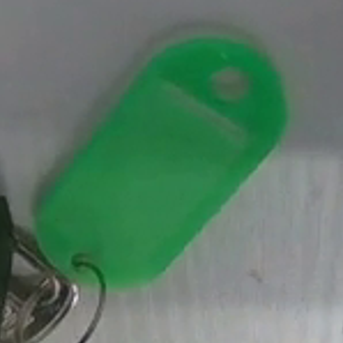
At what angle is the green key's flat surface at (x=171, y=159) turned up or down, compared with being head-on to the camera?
Down by 33°
